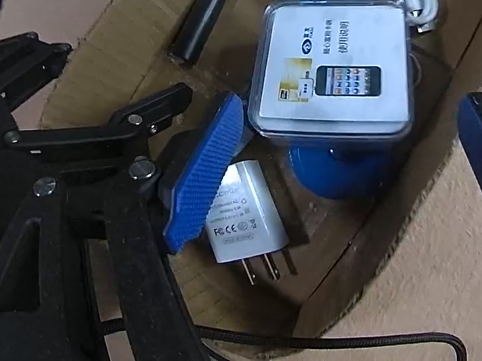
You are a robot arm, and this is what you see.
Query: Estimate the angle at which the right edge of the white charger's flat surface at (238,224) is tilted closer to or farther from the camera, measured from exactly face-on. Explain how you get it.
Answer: Normal (right, down, forward): x=-0.37, y=0.03, z=-0.93
Result: 23 degrees closer.
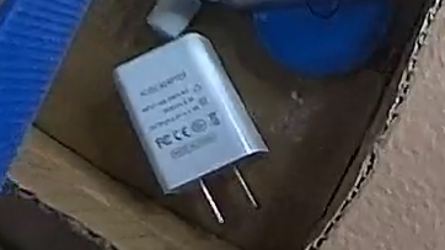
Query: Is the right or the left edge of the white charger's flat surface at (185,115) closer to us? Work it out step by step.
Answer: Normal (right, down, forward): x=-0.29, y=-0.09, z=-0.95
Result: Right.
